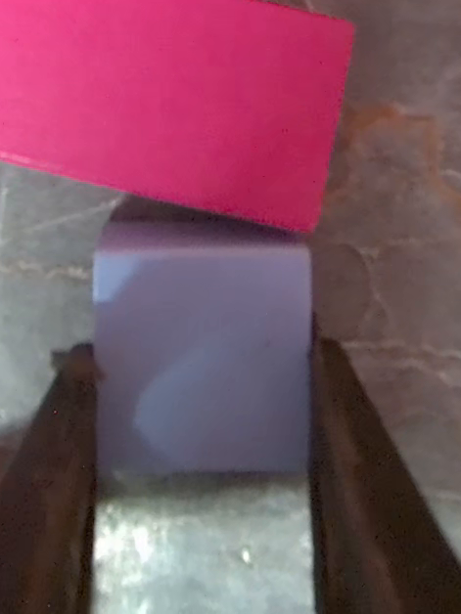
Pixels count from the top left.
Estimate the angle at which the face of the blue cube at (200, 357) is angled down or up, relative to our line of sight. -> Down by 18 deg
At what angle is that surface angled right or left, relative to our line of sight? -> Right by 1 deg
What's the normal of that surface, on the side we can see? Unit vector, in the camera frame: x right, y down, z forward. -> (0.07, 0.24, -0.97)
